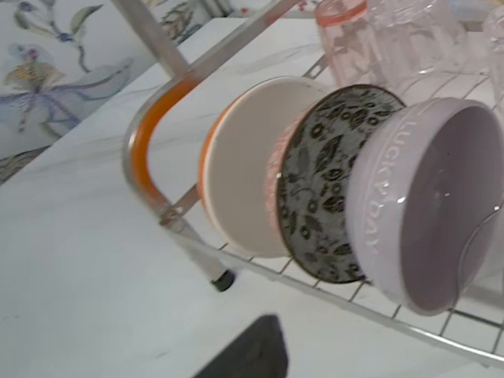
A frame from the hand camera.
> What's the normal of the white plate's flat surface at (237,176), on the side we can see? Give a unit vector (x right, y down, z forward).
(0.44, 0.08, -0.89)
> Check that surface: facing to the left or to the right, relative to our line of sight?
To the right
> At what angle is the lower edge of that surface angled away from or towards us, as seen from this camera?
4° away from us
